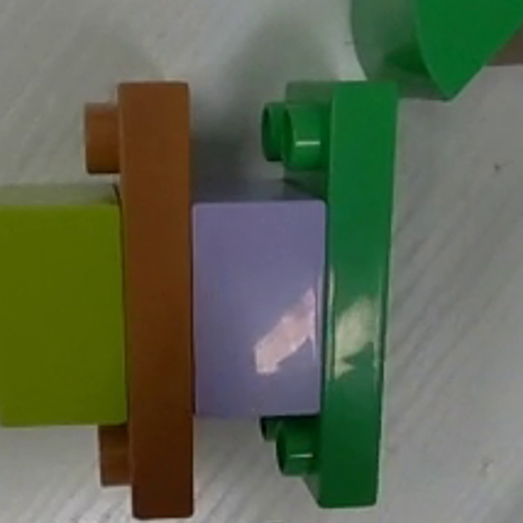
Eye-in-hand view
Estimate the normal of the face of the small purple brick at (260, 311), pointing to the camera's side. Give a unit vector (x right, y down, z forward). [0.15, 0.18, -0.97]
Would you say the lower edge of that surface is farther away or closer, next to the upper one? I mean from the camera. Farther away.
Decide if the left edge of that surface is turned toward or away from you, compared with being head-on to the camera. Toward.
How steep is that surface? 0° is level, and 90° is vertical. 1°.
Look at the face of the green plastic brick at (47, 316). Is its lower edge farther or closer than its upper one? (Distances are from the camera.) Farther.
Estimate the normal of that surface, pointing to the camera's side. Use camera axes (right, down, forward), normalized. [0.13, 0.15, -0.98]
